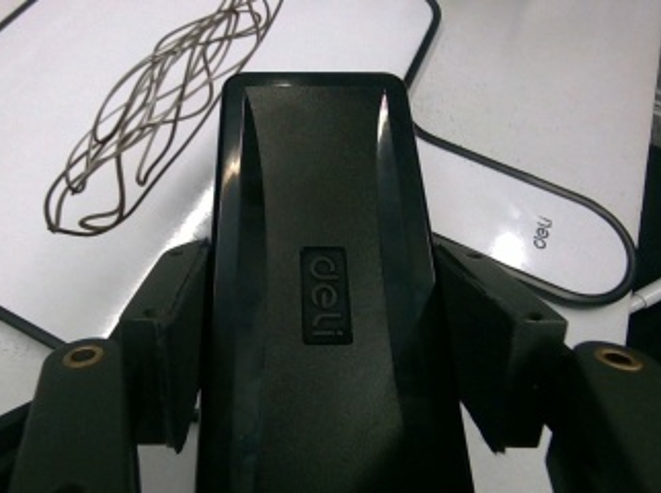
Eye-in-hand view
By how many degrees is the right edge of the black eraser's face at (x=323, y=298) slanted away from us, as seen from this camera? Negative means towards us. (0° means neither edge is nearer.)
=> 7
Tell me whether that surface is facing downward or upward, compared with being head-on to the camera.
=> upward
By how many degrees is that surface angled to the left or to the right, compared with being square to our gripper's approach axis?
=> 3° to the right
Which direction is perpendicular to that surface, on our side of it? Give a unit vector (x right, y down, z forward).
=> x=0.13, y=-0.44, z=-0.89
